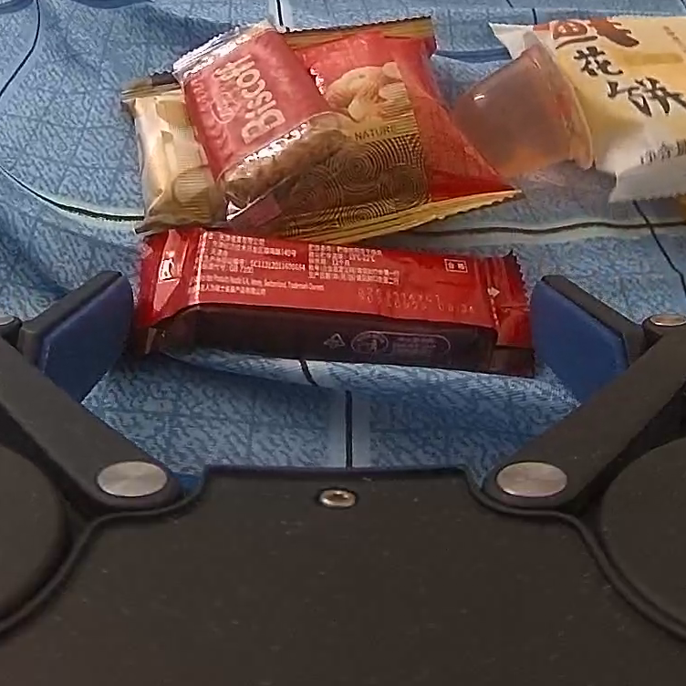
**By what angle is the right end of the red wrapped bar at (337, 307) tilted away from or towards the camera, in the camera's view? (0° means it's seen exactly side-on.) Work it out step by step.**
Ends: right (539, 322); left (137, 281)
Axis, left to right (right, down, forward): (0.99, 0.10, 0.07)
Result: away from the camera by 4°

